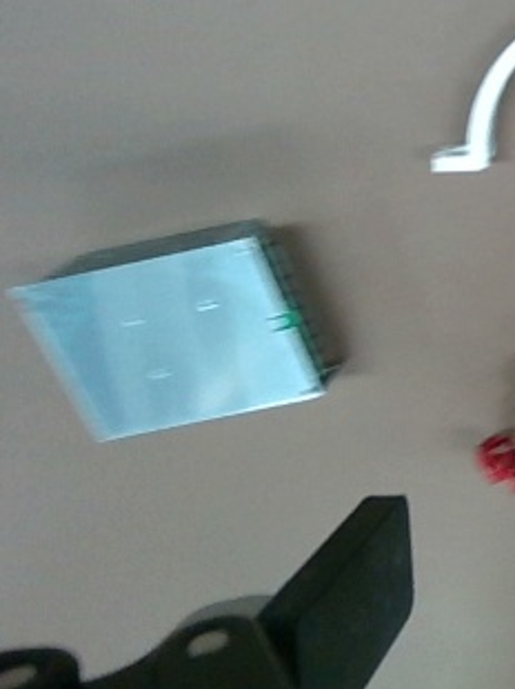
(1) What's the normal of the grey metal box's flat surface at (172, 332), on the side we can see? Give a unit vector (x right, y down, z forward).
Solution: x=-0.39, y=0.46, z=-0.80
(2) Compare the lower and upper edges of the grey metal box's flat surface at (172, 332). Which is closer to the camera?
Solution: Upper.
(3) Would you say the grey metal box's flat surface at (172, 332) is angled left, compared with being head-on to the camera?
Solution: Yes.
